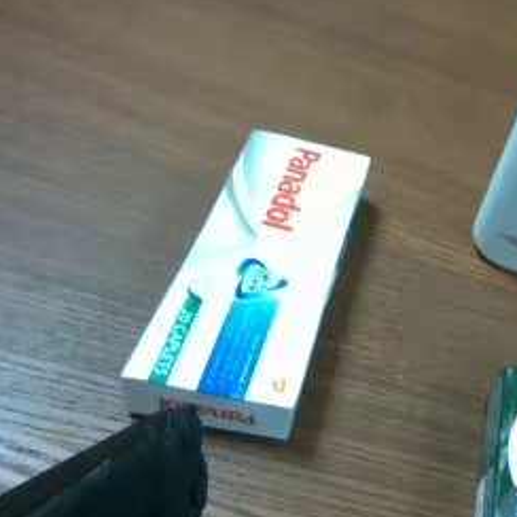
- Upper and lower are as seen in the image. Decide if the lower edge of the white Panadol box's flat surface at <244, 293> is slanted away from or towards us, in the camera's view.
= Towards
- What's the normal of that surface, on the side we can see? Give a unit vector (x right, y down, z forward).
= x=0.00, y=-0.61, z=-0.79
